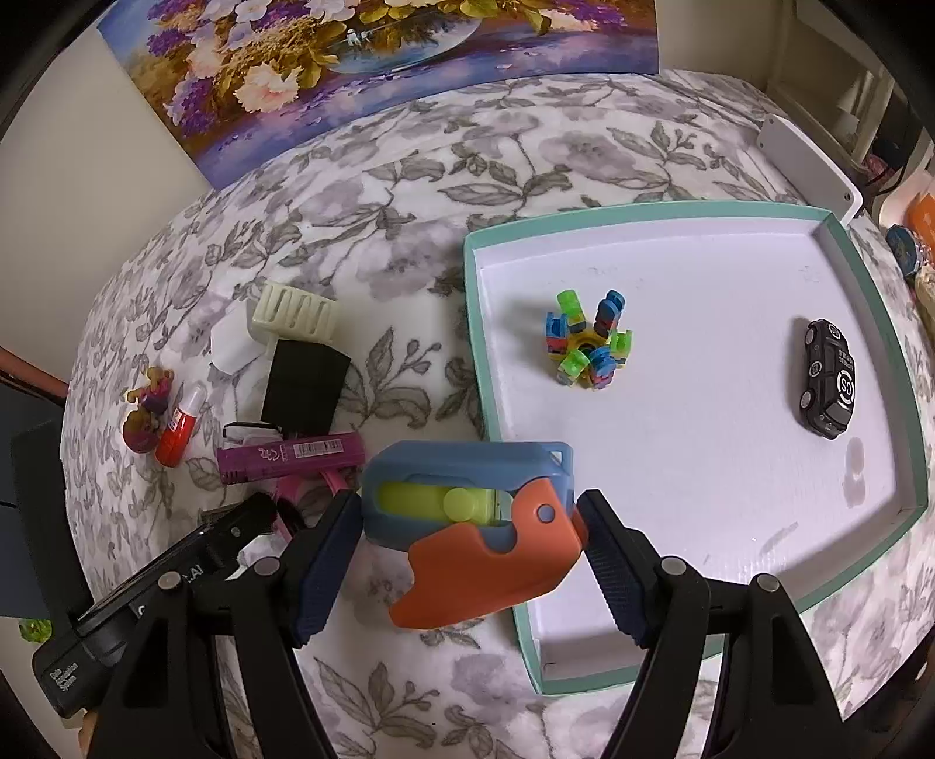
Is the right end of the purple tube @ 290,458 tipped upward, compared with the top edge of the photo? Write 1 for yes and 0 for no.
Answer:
1
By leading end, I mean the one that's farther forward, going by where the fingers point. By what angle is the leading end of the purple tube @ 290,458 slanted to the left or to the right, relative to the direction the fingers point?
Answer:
right by 54°
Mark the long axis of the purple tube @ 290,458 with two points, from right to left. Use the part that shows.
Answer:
363,445 and 218,469
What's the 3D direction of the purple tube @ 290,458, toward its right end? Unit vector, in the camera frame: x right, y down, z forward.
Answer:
x=0.80, y=-0.07, z=0.60
